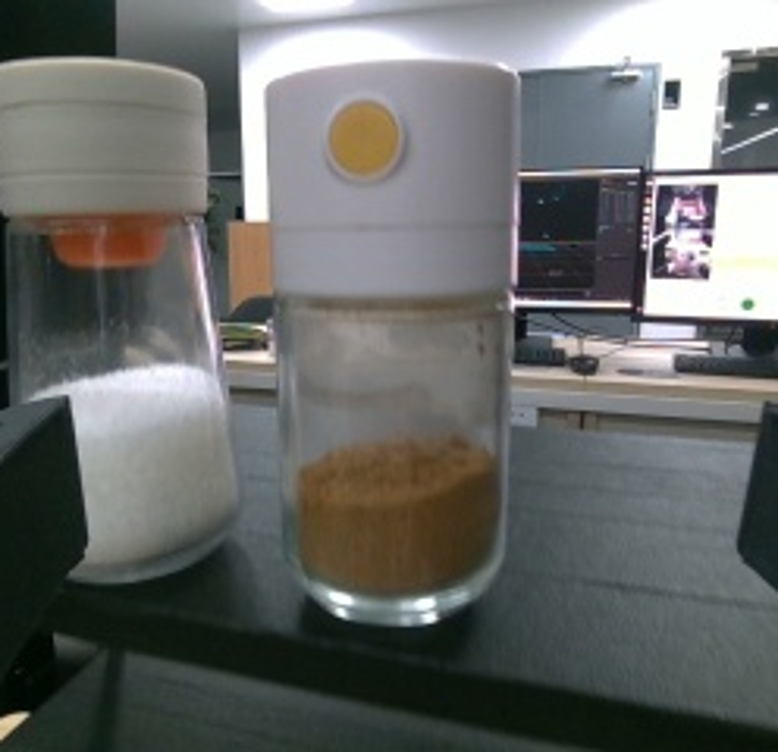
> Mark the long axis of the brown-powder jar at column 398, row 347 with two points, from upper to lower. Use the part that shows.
column 392, row 60 and column 403, row 625
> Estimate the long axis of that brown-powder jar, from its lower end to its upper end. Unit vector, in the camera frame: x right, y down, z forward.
x=-0.02, y=-0.97, z=-0.26
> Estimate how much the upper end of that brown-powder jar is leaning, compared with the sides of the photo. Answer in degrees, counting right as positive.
-1
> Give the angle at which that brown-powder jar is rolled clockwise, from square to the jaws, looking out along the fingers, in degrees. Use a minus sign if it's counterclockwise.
-3
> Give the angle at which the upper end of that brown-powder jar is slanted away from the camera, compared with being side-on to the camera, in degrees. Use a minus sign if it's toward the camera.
-15
